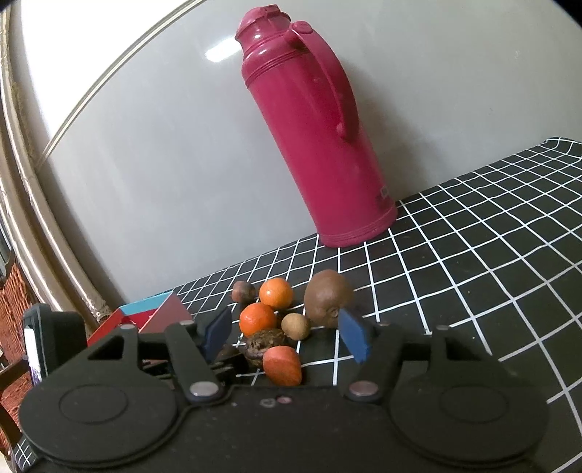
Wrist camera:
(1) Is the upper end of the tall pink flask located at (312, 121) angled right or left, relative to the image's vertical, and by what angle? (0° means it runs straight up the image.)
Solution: left by 25°
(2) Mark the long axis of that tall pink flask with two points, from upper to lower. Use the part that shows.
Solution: (253, 8) and (361, 241)
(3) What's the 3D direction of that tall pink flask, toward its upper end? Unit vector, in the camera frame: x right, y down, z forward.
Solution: (-0.41, -0.86, -0.31)
